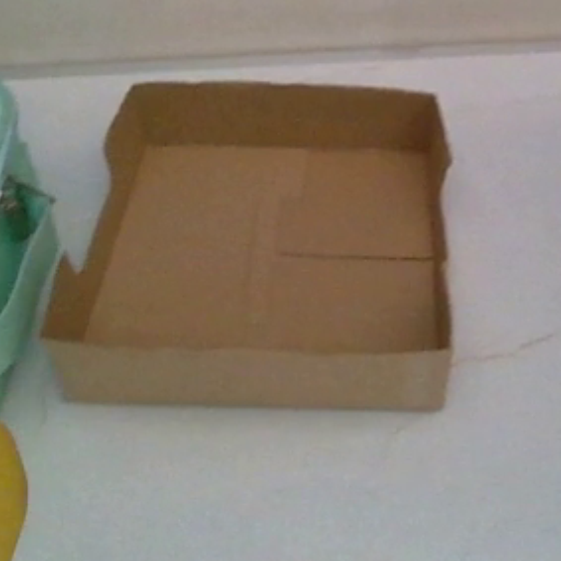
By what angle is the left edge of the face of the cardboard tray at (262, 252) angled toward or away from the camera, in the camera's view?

away by 5 deg

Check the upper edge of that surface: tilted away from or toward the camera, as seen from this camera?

away

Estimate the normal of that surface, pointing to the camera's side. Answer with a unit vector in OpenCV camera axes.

[-0.05, -0.60, -0.80]

